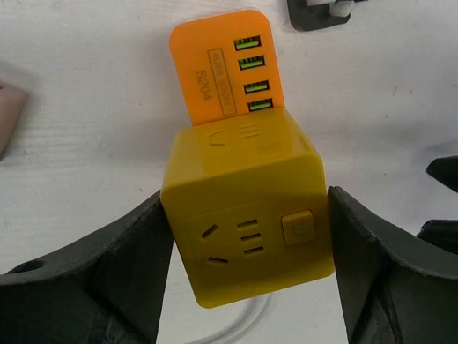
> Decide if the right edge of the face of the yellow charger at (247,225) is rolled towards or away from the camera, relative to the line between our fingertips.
away
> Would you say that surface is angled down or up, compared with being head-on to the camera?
down
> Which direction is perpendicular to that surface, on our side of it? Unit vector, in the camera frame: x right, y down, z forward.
(0.04, 0.40, -0.92)
